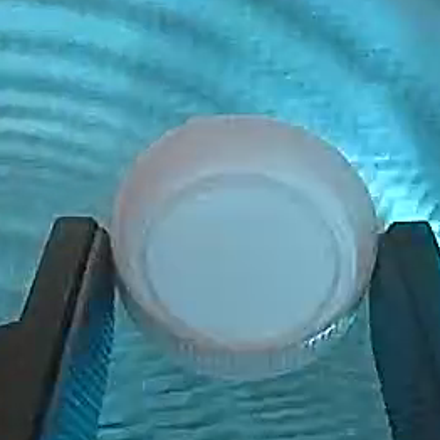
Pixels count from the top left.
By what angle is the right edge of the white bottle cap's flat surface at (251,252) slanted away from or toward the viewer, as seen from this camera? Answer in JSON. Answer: {"direction": "none", "degrees": 0}
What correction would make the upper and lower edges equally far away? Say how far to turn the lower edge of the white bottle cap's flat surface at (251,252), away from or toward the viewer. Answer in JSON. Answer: {"turn": "away", "degrees": 6}
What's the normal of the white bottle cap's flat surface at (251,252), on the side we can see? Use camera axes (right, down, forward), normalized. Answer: x=-0.03, y=-0.14, z=-0.99
